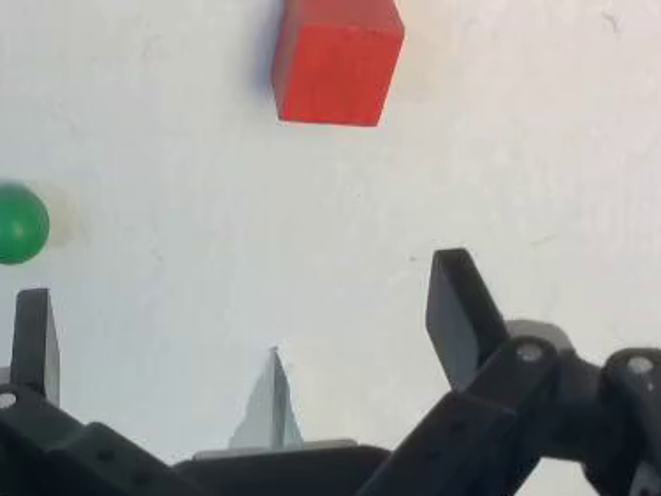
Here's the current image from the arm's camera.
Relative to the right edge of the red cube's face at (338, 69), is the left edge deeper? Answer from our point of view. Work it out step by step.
Normal (right, down, forward): [0.12, 0.61, -0.79]
Result: no
